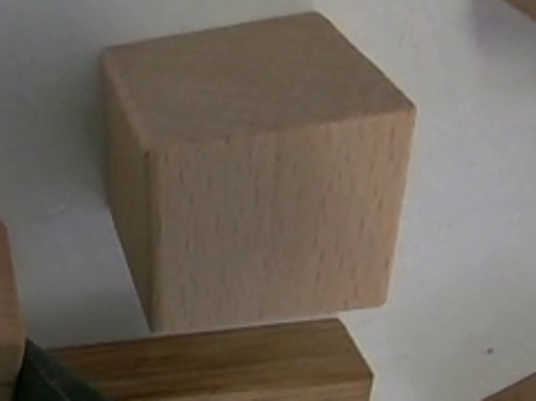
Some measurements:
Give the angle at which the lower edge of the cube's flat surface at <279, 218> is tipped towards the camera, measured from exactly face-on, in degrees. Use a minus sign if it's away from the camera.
-35
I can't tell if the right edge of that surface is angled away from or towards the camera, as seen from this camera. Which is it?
Away
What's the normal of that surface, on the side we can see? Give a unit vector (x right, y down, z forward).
(0.30, 0.54, -0.79)
